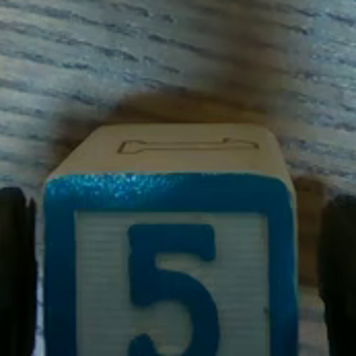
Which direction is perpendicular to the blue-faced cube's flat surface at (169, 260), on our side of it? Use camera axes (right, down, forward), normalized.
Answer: (-0.03, 0.20, -0.98)
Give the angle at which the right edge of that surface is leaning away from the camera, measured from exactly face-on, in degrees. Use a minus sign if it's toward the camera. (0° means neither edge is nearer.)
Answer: -2
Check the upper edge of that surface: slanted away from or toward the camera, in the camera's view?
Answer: toward the camera
